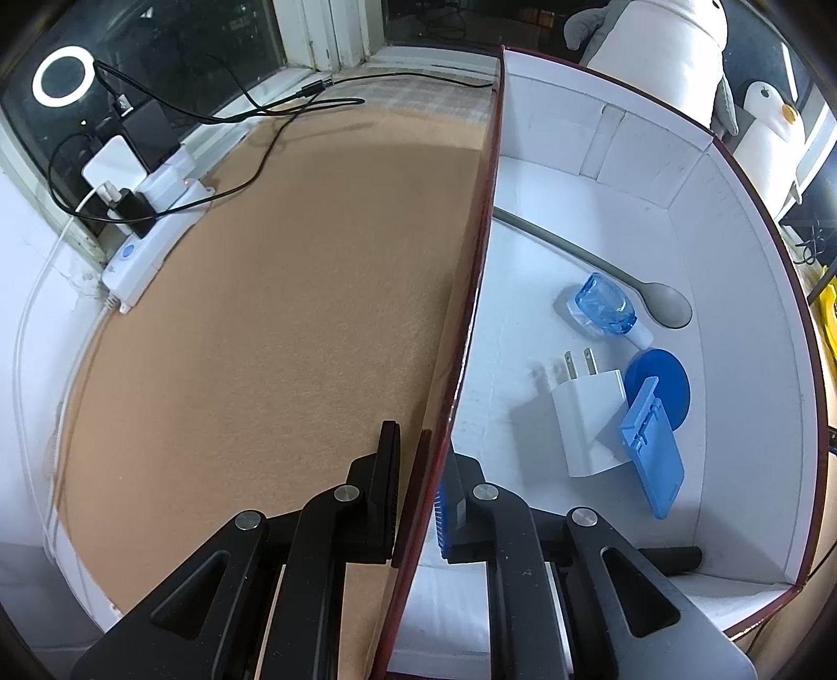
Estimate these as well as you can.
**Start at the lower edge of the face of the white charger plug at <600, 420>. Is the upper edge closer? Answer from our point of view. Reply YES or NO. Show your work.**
Normal (right, down, forward): [-0.04, -0.41, -0.91]
Result: NO

